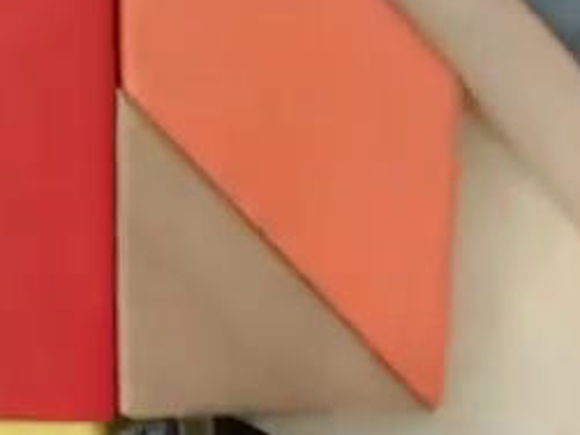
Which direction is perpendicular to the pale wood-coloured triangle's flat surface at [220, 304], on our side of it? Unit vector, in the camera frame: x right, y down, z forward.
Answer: x=0.03, y=0.11, z=-0.99
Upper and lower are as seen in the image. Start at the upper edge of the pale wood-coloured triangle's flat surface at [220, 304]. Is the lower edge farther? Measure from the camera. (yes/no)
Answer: Yes
